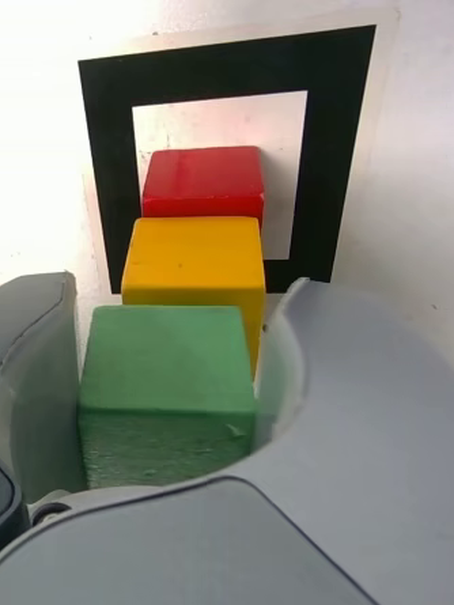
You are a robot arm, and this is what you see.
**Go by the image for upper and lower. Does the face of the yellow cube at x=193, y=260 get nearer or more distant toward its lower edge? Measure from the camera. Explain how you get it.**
Normal (right, down, forward): x=0.03, y=-0.77, z=-0.63
Result: nearer

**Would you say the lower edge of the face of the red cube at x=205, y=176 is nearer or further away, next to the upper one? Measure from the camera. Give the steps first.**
Normal (right, down, forward): x=0.03, y=-0.78, z=-0.63
Result: nearer

